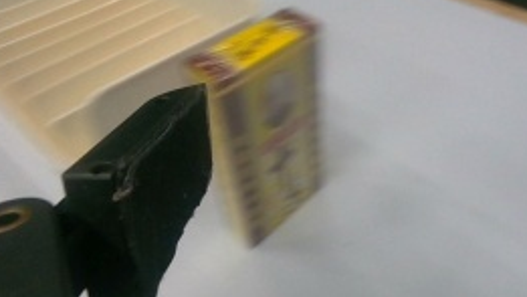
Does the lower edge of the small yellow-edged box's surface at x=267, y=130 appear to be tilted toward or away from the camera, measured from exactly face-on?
away from the camera
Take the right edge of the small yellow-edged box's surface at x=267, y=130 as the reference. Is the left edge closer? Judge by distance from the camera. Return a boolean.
true
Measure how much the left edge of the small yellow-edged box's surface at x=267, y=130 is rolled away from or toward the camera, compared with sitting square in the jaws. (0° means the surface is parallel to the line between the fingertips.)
48 deg toward the camera
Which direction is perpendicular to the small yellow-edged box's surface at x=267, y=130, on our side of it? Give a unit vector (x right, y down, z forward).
(0.66, 0.52, -0.55)
